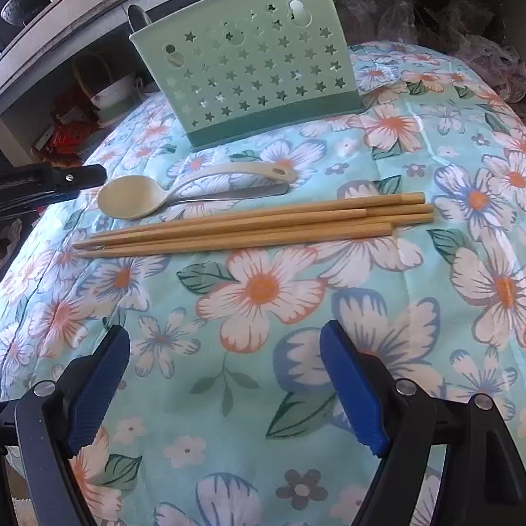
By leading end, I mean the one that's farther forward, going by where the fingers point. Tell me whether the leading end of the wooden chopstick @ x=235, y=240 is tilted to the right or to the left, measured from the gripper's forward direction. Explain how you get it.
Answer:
Ends: left x=78, y=255; right x=392, y=227
Axis, right to left (right, down, forward): [-0.96, 0.06, 0.29]
Fingers: [-0.13, -0.29, 0.95]
Result: to the left
